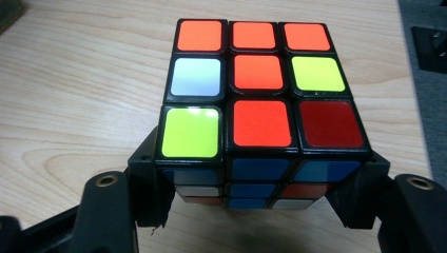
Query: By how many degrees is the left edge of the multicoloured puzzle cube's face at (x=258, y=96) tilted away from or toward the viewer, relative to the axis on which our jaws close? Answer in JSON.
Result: {"direction": "away", "degrees": 2}
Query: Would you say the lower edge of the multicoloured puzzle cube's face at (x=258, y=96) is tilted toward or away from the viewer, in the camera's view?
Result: Toward
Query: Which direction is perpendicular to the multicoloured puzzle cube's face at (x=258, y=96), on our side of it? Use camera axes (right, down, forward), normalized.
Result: (-0.03, -0.48, -0.88)
